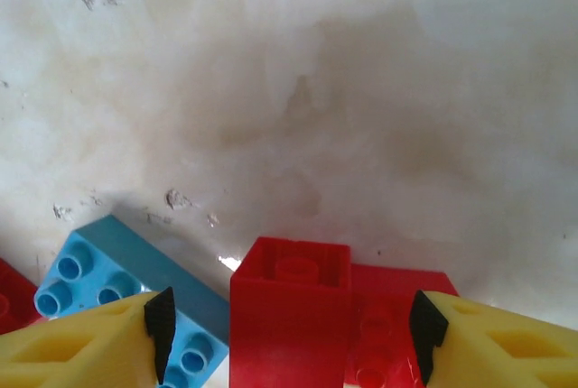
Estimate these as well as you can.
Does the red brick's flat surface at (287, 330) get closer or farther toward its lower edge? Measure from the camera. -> farther
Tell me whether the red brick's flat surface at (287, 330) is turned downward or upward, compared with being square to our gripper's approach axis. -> upward
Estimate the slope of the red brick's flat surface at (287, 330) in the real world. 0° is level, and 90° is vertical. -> 1°
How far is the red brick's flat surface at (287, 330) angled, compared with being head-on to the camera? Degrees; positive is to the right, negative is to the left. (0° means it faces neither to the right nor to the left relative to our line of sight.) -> -10
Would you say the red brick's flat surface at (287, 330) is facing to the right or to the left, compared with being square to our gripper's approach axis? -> to the left
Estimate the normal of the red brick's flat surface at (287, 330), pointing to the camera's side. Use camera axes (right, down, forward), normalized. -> [-0.15, 0.22, -0.97]
